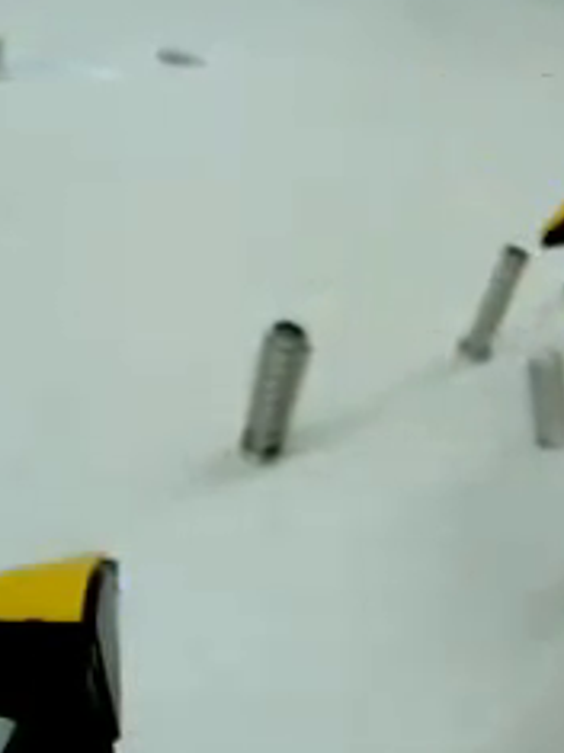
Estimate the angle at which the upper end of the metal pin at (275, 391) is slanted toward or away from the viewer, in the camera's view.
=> 46° toward.
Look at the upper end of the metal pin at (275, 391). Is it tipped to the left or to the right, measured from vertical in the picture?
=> Right.
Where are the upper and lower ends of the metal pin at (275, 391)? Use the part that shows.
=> (292, 322) and (259, 460)
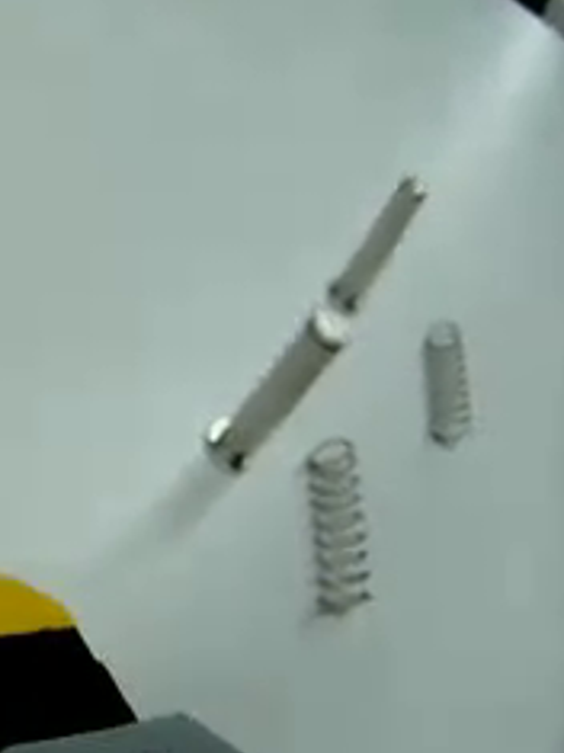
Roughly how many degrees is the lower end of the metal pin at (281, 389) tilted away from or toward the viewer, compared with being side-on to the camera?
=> 43° away.
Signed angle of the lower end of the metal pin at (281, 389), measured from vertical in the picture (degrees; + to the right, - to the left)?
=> -39
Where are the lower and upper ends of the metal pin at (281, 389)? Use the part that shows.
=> (218, 462) and (339, 313)
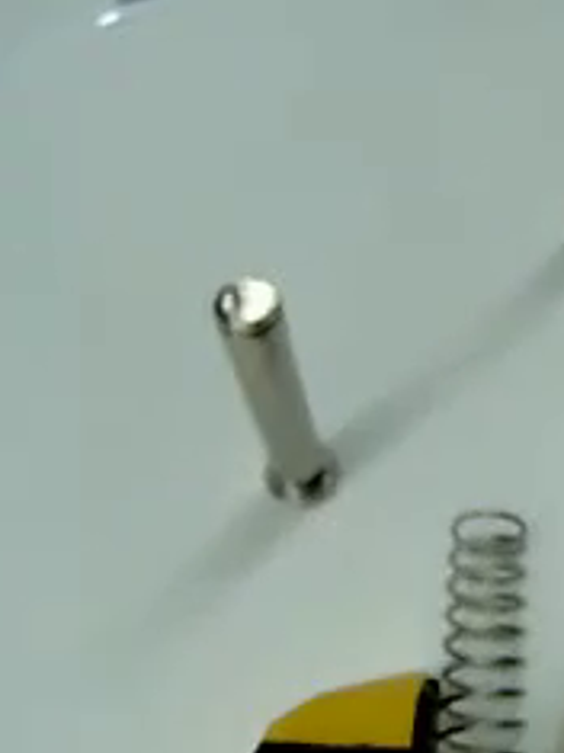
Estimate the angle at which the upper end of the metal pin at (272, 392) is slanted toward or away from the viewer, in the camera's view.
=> 54° toward.
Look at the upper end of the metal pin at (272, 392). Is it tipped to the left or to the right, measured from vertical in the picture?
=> Left.
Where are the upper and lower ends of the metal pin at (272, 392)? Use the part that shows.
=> (240, 279) and (308, 503)
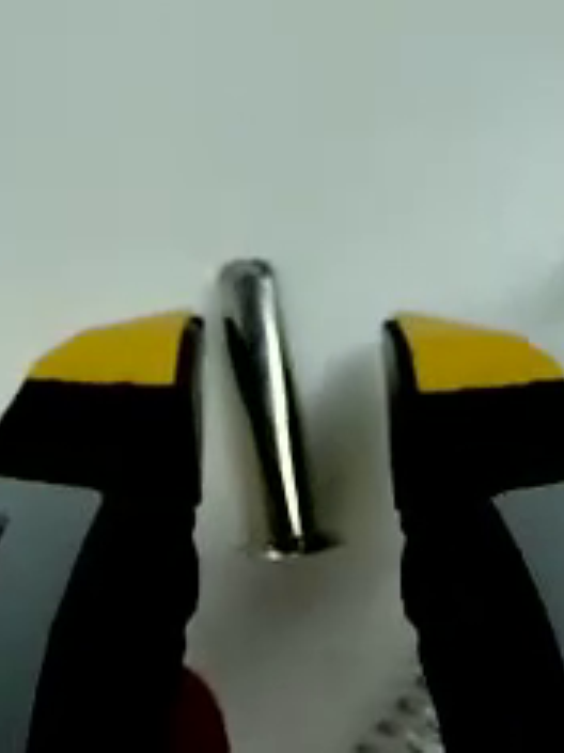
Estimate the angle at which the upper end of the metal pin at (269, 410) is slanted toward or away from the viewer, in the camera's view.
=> 7° away.
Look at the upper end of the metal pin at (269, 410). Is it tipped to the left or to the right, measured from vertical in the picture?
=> Left.
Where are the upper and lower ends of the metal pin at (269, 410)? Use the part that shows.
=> (245, 260) and (297, 556)
